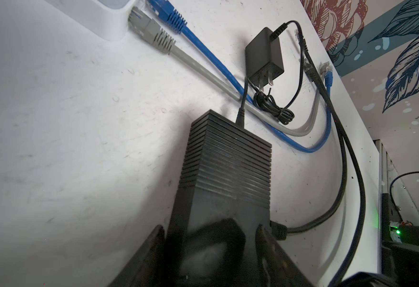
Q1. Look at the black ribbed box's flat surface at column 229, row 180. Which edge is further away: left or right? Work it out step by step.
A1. Normal (right, down, forward): (0.51, -0.24, -0.83)
Result: the right edge

